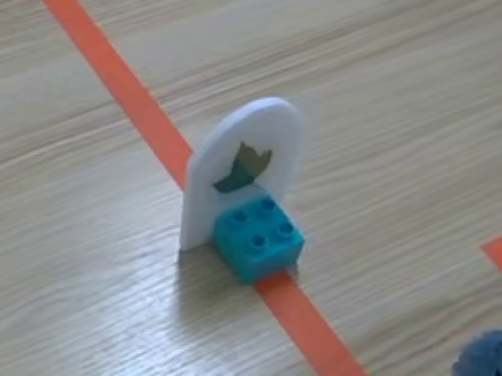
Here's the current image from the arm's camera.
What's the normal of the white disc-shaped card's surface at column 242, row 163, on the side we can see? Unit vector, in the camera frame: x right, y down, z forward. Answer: (0.55, 0.68, -0.49)
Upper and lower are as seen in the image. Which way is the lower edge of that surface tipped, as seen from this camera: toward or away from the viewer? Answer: away
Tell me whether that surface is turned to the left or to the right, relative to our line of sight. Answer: right
